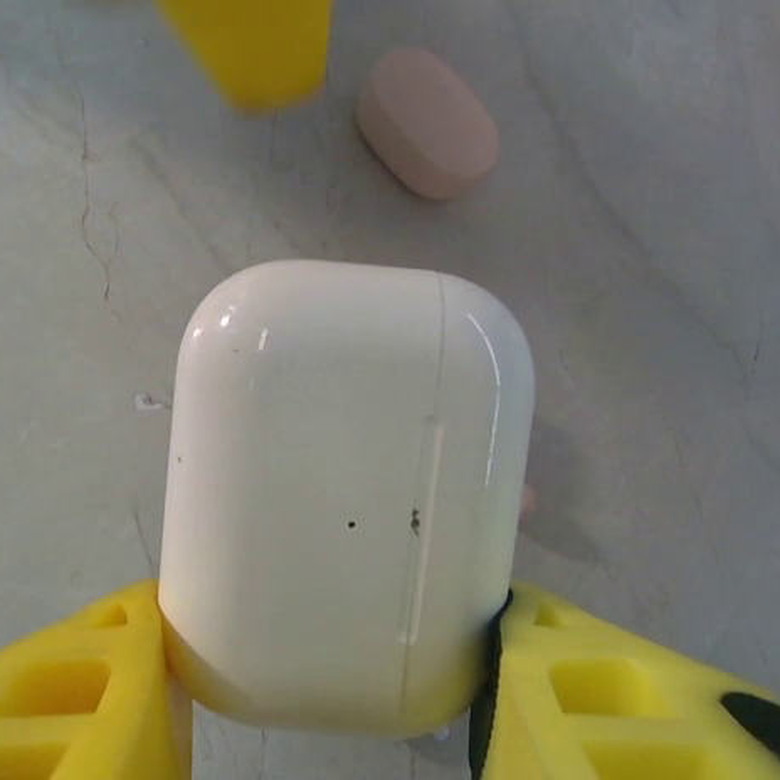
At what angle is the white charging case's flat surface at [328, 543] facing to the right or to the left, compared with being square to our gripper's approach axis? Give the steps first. Normal (right, down, forward): (0.13, 0.06, -0.99)
Fingers: (-0.09, -0.46, 0.89)
Result: Right by 2°.
